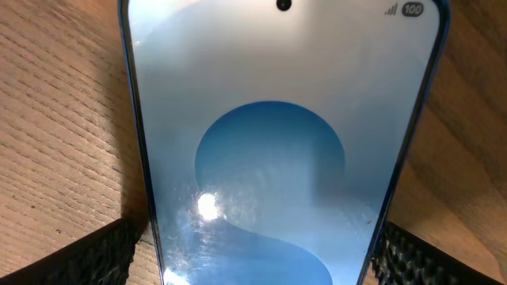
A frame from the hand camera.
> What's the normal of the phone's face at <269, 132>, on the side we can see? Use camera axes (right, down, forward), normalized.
[-0.02, 0.40, -0.92]
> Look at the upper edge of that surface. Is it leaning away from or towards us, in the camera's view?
towards
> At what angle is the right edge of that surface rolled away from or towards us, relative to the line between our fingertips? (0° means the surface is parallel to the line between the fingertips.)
1° towards
